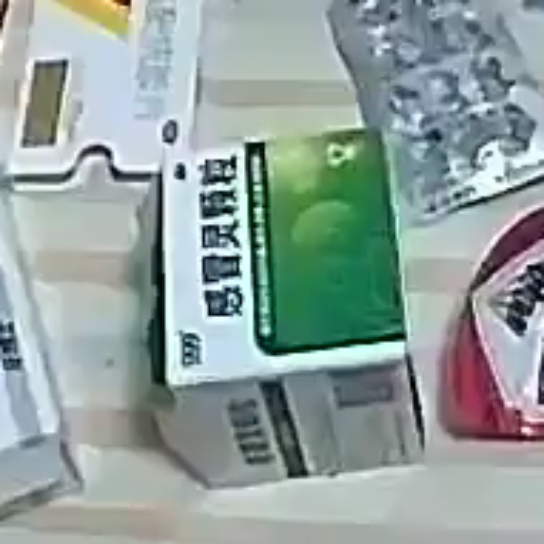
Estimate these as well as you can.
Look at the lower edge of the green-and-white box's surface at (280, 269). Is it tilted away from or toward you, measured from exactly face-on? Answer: Toward me.
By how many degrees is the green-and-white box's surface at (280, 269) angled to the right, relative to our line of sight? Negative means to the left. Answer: -9
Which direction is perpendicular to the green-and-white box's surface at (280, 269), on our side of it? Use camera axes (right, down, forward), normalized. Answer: (-0.14, -0.47, -0.87)
